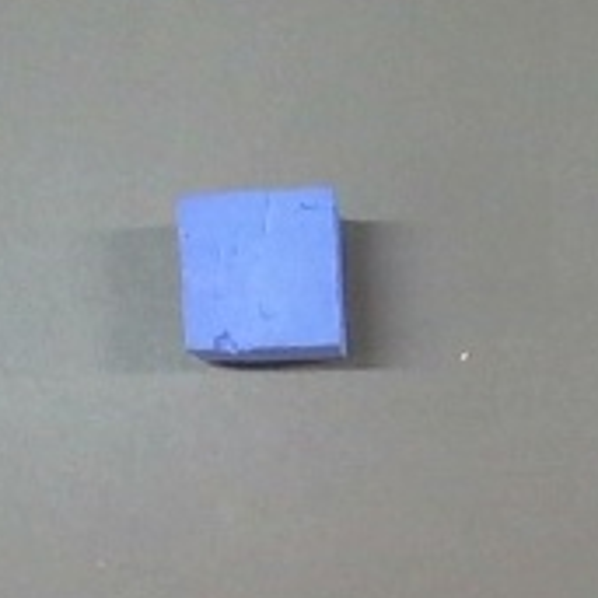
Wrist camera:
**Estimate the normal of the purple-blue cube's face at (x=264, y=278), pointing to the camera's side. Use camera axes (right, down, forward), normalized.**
[-0.05, -0.08, -1.00]

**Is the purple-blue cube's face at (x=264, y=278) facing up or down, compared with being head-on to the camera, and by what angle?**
up by 5 degrees

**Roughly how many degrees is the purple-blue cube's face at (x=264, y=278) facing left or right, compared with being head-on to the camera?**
left by 4 degrees

